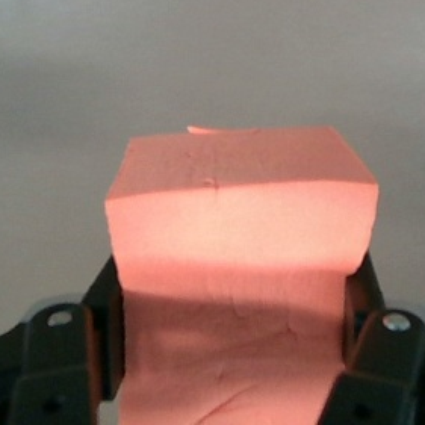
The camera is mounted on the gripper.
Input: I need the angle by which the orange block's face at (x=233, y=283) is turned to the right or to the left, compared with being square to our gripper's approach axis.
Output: 8 degrees to the right
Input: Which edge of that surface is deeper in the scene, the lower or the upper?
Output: The lower edge
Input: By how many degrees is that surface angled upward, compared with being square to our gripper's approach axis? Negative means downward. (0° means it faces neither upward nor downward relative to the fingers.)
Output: -5
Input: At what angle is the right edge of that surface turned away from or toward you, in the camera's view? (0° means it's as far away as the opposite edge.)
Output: 5 degrees away from me
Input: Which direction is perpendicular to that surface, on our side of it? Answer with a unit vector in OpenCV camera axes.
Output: [0.03, 0.39, -0.92]
